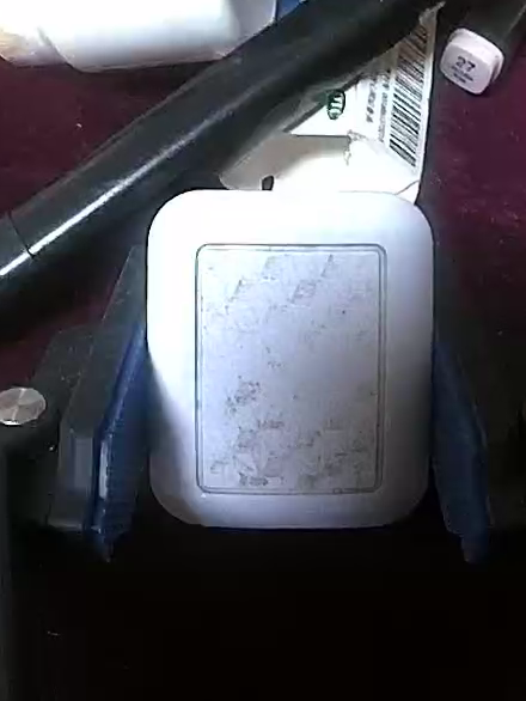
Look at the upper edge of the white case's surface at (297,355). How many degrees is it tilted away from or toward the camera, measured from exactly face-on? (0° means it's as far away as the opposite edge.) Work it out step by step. Normal (right, down, forward): [-0.05, 0.12, -0.99]
Result: 7 degrees toward
